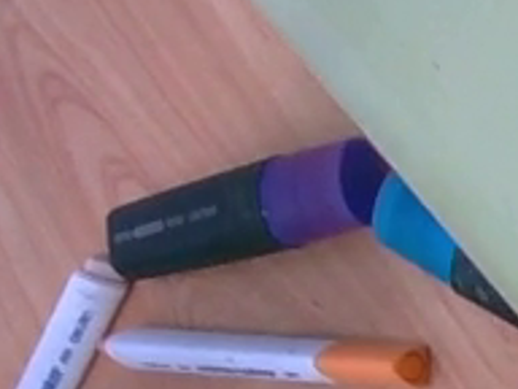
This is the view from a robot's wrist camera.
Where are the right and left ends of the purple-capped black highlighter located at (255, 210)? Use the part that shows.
(389, 174) and (102, 250)

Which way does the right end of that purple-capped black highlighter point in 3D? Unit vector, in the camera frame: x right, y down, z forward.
(0.57, -0.22, -0.79)

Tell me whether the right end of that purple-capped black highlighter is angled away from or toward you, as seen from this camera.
toward

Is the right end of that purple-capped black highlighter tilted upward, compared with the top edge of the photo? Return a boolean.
true

